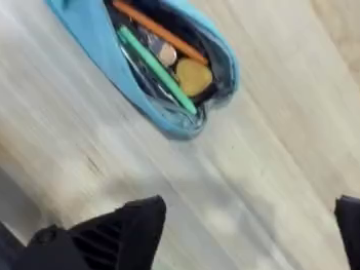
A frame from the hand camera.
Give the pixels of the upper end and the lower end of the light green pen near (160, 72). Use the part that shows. (121, 26) and (195, 113)
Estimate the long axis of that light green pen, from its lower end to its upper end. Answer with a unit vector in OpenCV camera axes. x=-0.66, y=-0.74, z=-0.13
